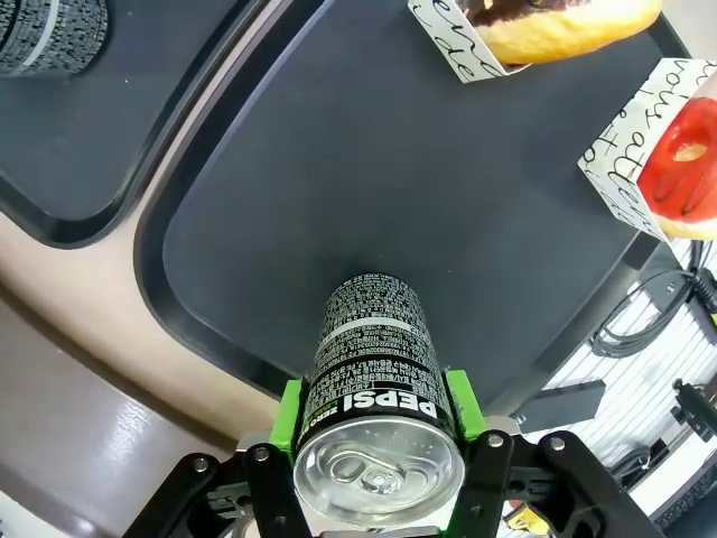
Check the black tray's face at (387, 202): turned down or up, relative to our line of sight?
down
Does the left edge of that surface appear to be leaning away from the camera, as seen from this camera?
nope
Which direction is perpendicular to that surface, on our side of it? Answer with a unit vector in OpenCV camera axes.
x=0.08, y=0.37, z=-0.92
